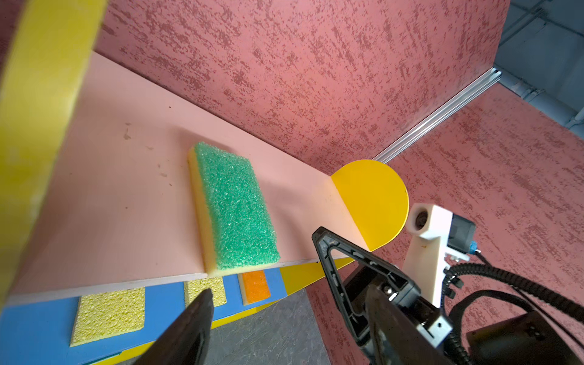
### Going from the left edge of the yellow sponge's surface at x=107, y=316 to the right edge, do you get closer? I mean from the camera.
No

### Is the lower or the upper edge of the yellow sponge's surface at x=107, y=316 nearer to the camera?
The lower edge

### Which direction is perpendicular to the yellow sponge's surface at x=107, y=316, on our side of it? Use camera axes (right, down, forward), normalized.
(0.71, -0.55, -0.44)

